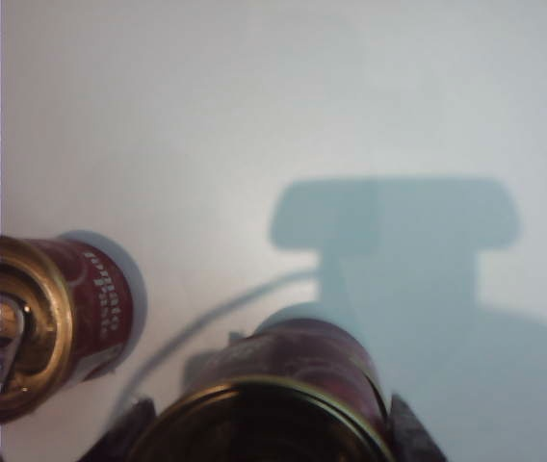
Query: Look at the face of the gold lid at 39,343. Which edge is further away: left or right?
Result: Left.
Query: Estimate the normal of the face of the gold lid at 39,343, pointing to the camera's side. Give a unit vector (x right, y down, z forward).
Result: [-0.15, -0.06, -0.99]
